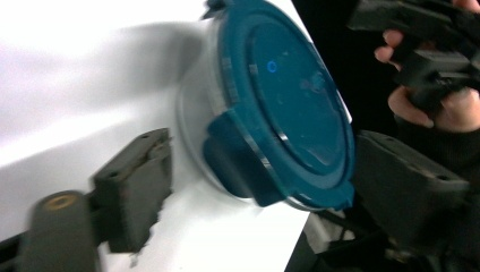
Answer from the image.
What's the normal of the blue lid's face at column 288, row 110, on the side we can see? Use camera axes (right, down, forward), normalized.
(0.65, -0.36, -0.66)
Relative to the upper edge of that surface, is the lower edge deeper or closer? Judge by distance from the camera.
Closer
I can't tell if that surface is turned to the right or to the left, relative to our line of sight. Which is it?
Right
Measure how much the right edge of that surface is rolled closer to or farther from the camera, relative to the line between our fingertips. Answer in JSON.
{"direction": "farther", "degrees": 41}
